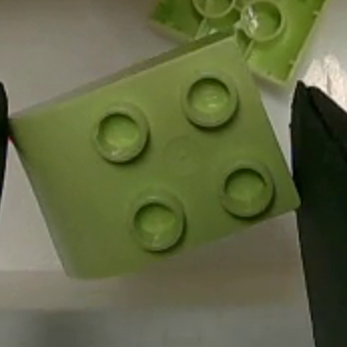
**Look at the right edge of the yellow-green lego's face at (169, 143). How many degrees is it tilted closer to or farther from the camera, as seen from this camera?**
closer by 2 degrees

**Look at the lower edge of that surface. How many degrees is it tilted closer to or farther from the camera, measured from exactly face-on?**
farther by 4 degrees

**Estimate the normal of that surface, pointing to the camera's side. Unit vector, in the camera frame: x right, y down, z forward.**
x=-0.03, y=0.10, z=-0.99

